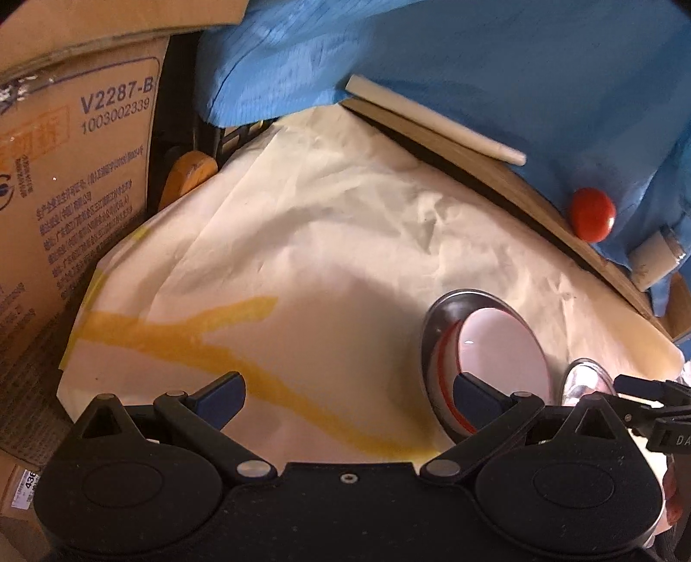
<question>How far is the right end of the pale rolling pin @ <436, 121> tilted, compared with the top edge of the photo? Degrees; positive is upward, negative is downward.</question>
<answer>-25</answer>
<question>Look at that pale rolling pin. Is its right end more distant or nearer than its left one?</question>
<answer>more distant</answer>
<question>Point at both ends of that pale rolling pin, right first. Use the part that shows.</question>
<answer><522, 168> and <346, 85></answer>
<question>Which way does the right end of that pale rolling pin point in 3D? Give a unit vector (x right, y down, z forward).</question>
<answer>[0.94, 0.26, 0.22]</answer>
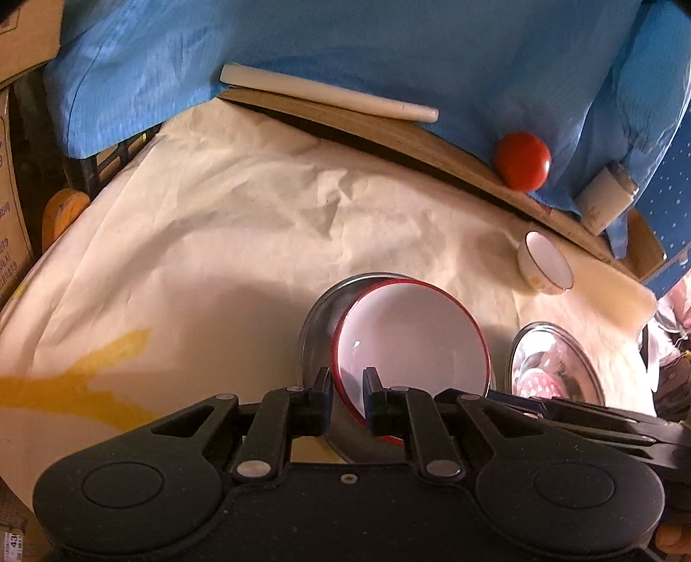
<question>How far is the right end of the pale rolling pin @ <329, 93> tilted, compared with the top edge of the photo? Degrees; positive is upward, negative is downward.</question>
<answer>-12</answer>
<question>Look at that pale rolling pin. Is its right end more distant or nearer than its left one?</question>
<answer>more distant</answer>
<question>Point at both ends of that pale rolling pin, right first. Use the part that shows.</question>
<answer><435, 124> and <220, 77></answer>
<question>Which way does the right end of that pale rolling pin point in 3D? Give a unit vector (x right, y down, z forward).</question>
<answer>[0.94, 0.07, 0.34]</answer>
